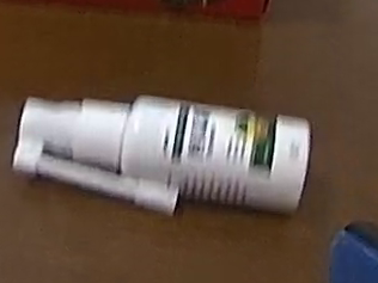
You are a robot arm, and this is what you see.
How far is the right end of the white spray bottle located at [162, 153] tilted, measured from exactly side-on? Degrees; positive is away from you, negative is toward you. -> -8
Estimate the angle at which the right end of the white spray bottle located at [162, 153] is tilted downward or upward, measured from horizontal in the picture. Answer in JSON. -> {"direction": "down", "degrees": 6}
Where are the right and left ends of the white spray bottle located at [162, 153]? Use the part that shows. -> [309, 168] and [14, 137]
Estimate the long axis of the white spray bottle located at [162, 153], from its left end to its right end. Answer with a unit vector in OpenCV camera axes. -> x=0.99, y=0.10, z=-0.10
